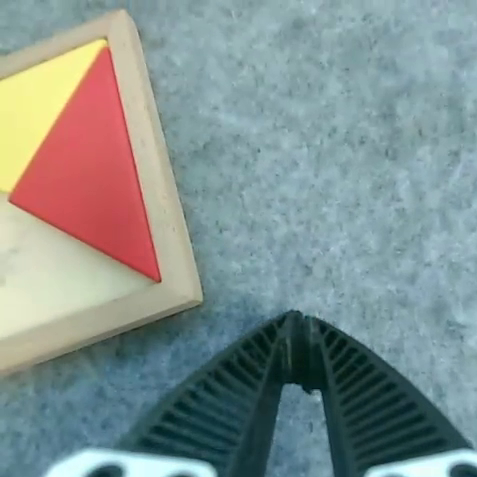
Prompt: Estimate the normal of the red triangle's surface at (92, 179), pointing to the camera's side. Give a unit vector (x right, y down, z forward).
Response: [-0.33, -0.25, -0.91]

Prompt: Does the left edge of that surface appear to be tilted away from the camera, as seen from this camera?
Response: Yes

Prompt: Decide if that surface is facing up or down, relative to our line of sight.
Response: Up

